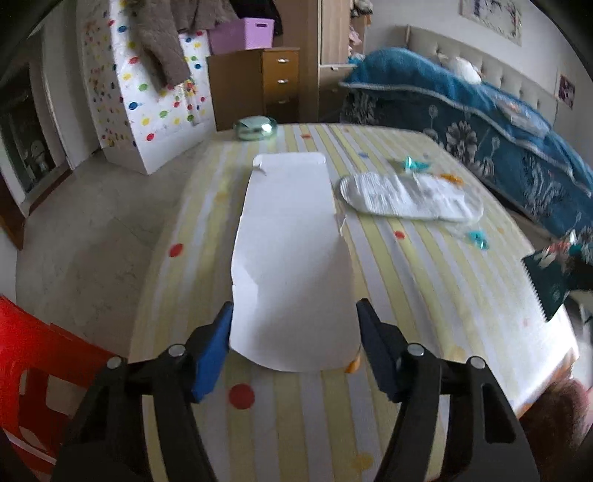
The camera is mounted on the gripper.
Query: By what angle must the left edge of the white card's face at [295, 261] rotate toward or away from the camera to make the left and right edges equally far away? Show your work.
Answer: Normal (right, down, forward): x=-0.05, y=-0.67, z=-0.74
Result: turn it toward the camera by 4 deg
